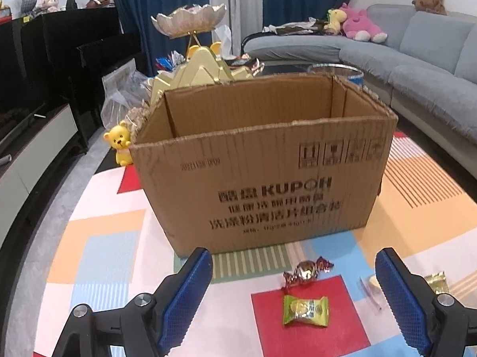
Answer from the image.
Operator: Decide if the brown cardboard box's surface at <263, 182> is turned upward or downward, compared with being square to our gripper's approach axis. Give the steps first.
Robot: Normal (right, down, forward): [0.06, 0.61, -0.79]
Fingers: [0.21, -0.24, 0.95]
Result: down
